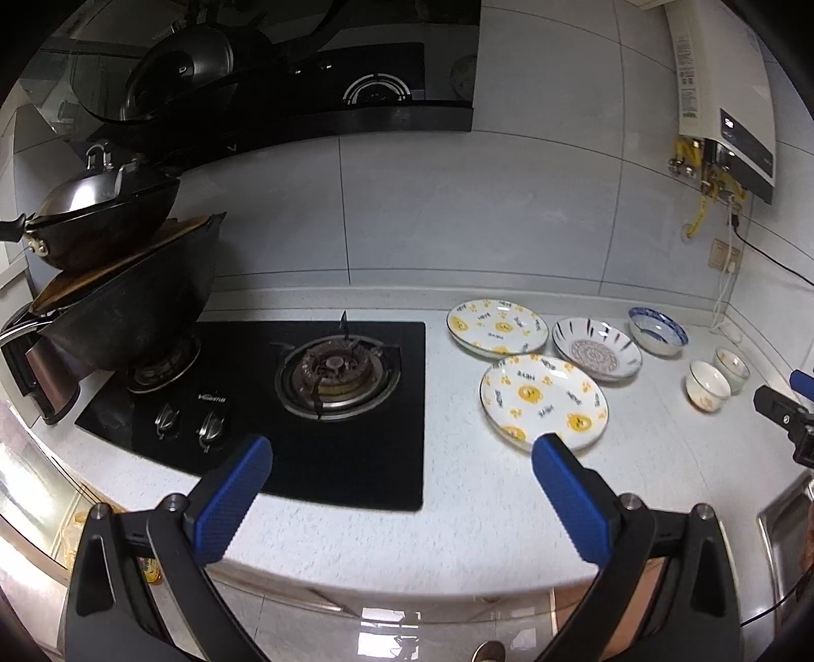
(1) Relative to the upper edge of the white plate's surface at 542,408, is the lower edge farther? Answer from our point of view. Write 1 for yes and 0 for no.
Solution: 0
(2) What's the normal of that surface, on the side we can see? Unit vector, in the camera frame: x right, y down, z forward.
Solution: [-0.03, -0.85, -0.53]
